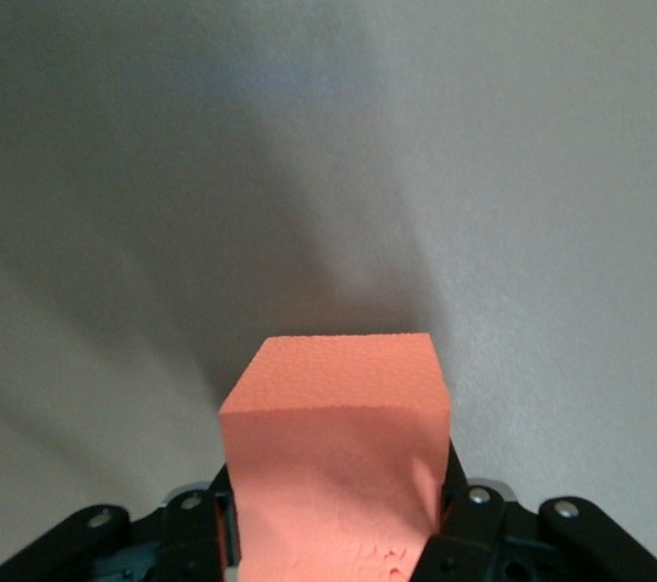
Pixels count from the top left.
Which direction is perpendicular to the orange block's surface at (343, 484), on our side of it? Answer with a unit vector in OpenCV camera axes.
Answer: (-0.08, 0.21, -0.98)
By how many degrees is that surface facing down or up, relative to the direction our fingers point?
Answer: 6 degrees down
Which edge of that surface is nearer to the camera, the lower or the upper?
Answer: upper
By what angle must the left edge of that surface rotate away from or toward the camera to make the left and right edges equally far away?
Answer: turn it 3 degrees toward the camera
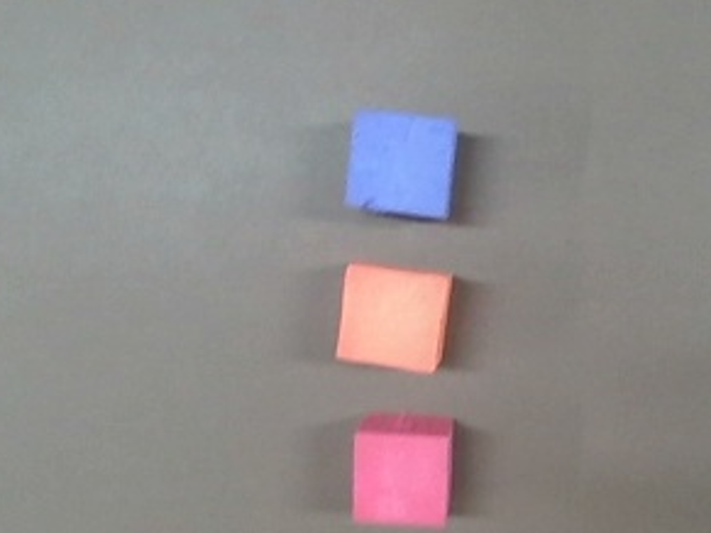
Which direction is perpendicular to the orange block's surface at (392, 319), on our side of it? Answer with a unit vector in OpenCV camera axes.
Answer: (-0.15, 0.04, -0.99)
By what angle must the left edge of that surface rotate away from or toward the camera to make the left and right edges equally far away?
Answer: turn it 7 degrees toward the camera
